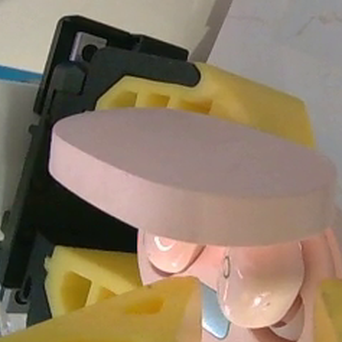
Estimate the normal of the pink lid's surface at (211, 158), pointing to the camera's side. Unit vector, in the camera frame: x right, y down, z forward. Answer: [0.08, -0.93, -0.36]
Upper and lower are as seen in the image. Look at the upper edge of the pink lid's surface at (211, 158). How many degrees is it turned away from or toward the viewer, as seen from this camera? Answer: 70° away
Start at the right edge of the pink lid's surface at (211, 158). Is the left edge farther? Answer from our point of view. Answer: No
